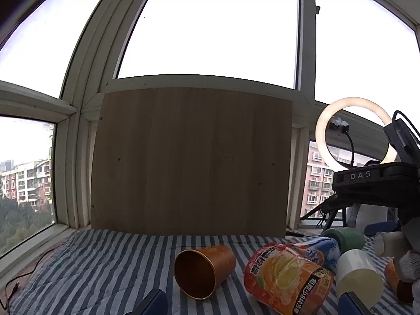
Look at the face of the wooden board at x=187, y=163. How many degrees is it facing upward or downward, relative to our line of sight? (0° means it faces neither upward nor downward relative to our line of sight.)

8° up

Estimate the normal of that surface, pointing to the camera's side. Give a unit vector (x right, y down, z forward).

(0.05, -0.16, -0.99)

